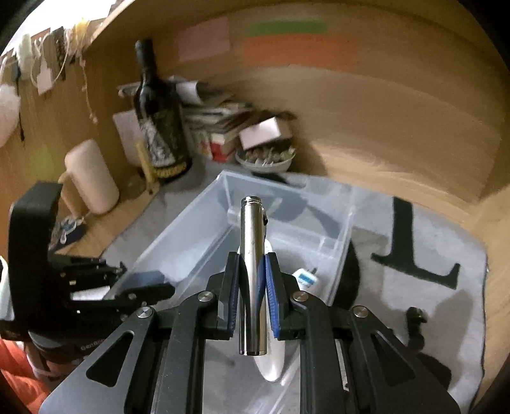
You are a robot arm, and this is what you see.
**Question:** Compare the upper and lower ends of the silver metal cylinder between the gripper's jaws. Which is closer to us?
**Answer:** Lower.

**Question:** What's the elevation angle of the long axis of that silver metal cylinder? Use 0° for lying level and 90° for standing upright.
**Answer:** 12 deg.

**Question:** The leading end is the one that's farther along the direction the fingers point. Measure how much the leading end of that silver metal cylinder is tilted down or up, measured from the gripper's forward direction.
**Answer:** 42 deg up.

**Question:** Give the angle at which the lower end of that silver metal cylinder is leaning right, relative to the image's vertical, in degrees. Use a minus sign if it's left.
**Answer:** 0

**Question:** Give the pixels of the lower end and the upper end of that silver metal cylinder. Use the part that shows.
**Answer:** (252,355) and (253,196)

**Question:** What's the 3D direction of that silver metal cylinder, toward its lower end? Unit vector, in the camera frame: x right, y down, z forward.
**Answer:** (0.01, 0.83, -0.56)

